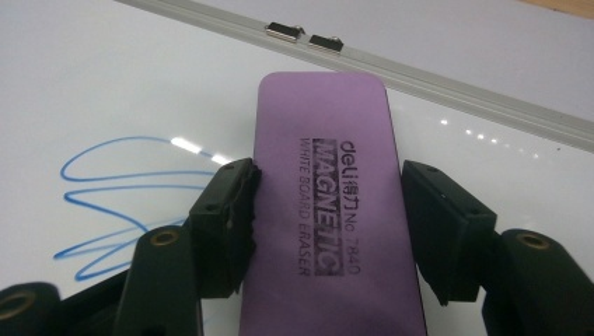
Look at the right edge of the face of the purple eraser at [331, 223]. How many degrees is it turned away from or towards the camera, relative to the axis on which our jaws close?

1° towards the camera.

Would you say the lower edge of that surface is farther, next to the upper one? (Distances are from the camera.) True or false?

False.

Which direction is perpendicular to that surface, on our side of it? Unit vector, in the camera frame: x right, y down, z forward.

[0.00, -0.41, -0.91]

